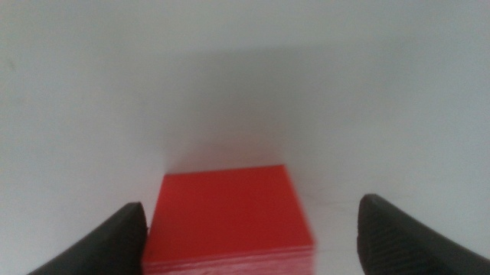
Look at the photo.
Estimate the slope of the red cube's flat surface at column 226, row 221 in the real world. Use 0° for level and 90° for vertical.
84°.
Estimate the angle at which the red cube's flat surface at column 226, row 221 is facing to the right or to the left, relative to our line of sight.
4° left.
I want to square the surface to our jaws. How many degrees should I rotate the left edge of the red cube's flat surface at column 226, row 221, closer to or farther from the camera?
Turn it 1° farther from the camera.
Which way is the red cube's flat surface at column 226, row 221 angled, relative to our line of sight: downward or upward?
Up.
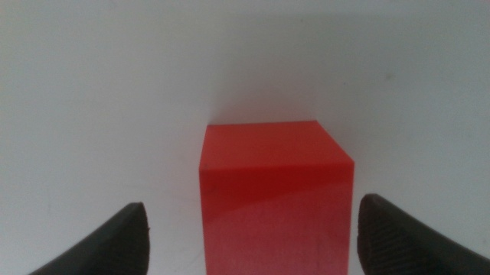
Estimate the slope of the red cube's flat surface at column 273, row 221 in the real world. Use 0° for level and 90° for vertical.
3°.
